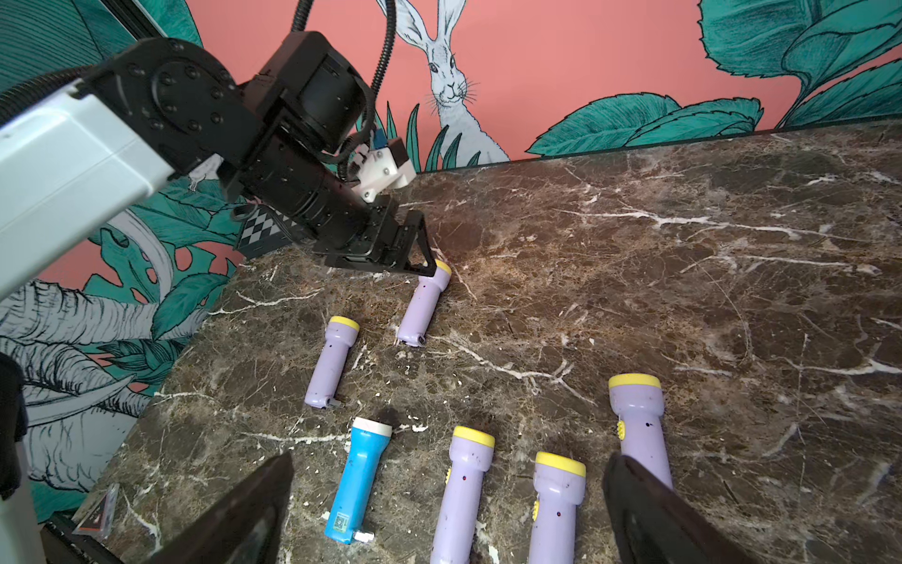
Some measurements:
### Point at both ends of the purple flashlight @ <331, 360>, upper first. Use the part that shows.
<347, 317> and <315, 407>

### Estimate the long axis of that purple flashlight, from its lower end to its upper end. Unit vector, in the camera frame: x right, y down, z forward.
[0.21, -0.87, 0.44]

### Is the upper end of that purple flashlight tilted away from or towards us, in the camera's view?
away from us

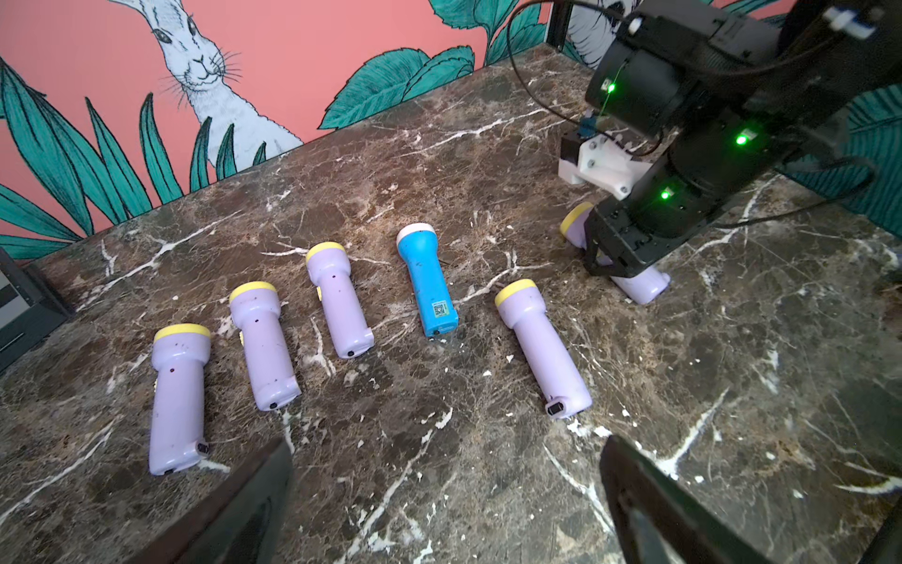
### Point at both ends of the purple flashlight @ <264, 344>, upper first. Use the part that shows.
<248, 282> and <279, 407>

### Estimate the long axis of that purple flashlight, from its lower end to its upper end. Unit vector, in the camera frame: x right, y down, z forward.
[-0.48, -0.78, 0.41]

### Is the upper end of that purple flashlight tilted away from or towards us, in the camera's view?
away from us

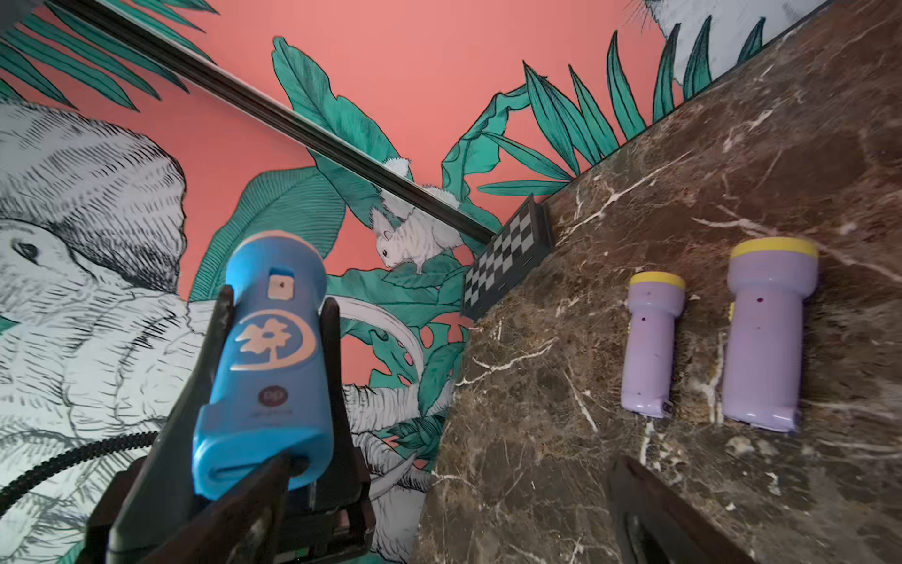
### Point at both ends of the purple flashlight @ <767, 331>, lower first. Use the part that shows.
<761, 427> and <774, 237>

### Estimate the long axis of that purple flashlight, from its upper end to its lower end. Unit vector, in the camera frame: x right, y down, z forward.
[-0.26, 0.94, -0.22]

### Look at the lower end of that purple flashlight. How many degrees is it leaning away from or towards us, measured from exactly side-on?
14 degrees towards us

